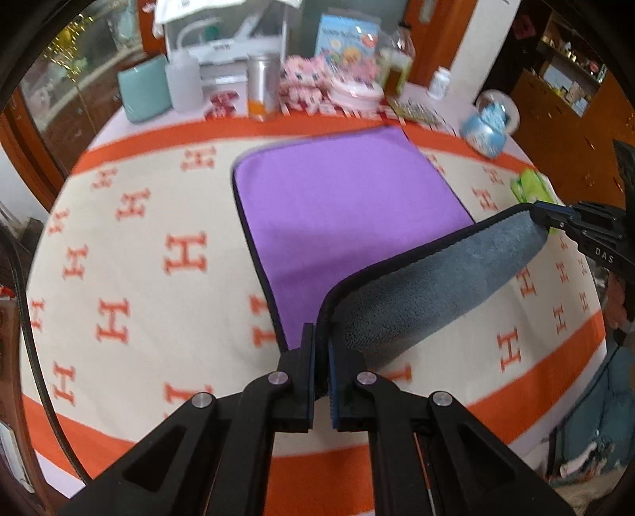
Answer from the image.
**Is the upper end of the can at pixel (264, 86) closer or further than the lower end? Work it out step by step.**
Ends: upper (267, 52); lower (262, 121)
Axis, lower to upper (right, down, forward): x=0.16, y=-0.57, z=-0.80
Result: Closer.

